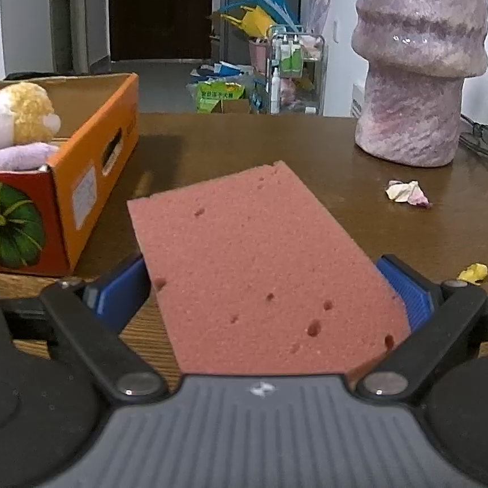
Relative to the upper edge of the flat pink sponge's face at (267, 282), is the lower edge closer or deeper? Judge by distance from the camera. Closer.
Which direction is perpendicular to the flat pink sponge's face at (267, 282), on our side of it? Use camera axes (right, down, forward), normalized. x=-0.05, y=-0.70, z=-0.71
